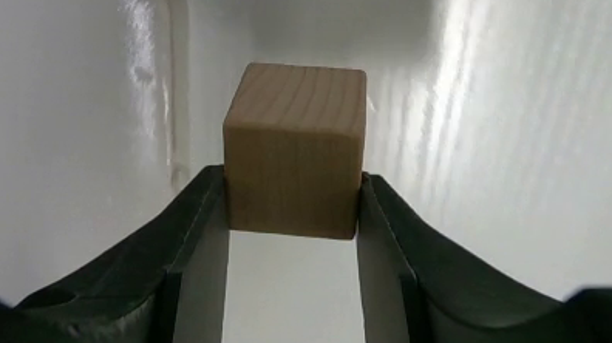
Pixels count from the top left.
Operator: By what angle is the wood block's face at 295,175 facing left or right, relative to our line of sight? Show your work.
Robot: Normal (right, down, forward): [-0.07, 0.56, -0.83]
Result: 6° left
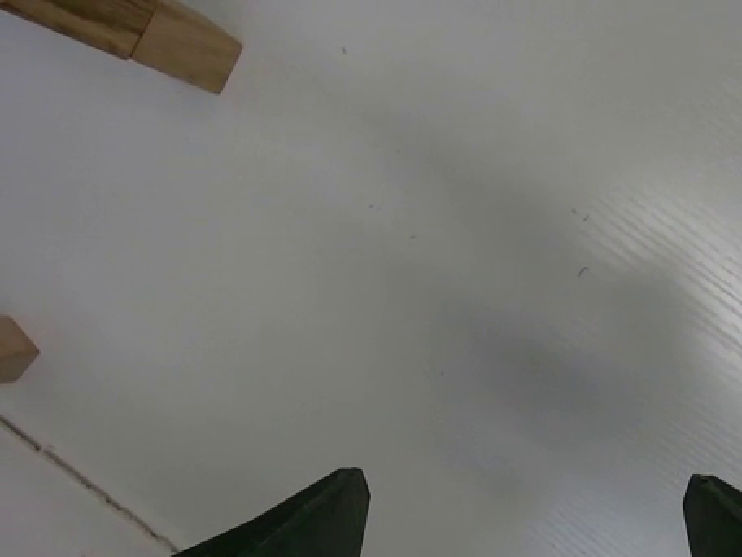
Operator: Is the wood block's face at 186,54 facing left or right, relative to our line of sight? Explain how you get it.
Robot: Normal (right, down, forward): [0.75, 0.57, -0.34]
Result: right
